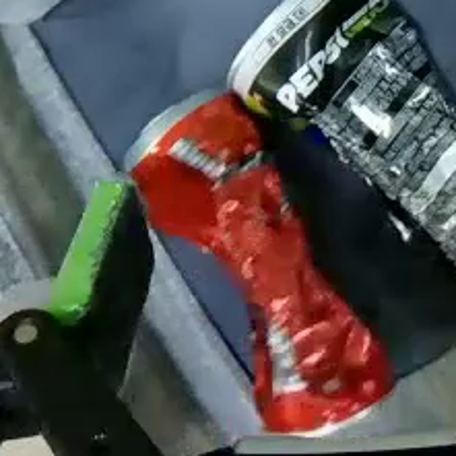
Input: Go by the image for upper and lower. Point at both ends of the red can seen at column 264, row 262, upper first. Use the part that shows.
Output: column 173, row 108 and column 358, row 414
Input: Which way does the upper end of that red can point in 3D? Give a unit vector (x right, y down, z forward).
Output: [-0.50, -0.86, -0.02]
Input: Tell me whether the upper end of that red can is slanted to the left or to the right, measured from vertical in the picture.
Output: to the left
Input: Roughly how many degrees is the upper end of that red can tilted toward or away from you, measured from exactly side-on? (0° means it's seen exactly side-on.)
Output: toward me by 5 degrees
